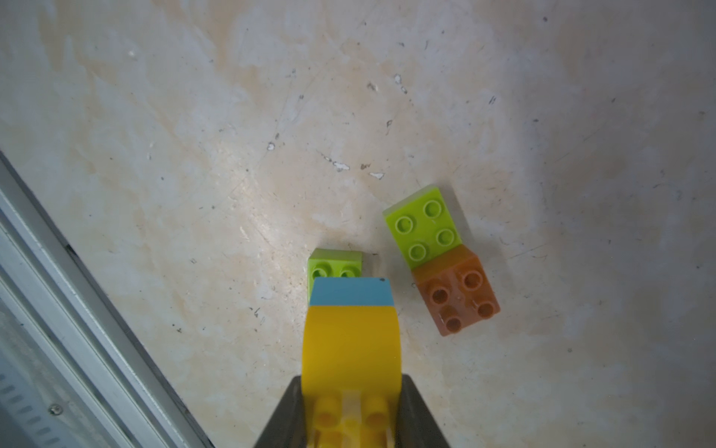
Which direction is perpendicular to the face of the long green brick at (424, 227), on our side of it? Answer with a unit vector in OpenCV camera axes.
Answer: (-0.04, 0.17, -0.98)
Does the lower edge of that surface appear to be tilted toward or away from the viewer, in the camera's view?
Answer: Away.
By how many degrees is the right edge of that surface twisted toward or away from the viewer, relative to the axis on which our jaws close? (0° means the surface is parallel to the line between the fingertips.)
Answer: 3 degrees toward.
